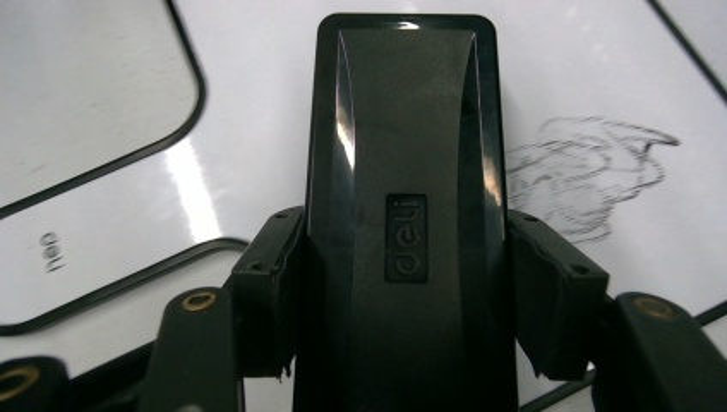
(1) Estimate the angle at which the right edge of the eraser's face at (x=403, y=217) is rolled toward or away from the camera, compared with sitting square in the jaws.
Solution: 3° toward.
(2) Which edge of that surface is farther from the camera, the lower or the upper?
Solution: Upper.
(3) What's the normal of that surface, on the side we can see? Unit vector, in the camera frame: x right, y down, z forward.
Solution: (-0.04, -0.25, -0.97)
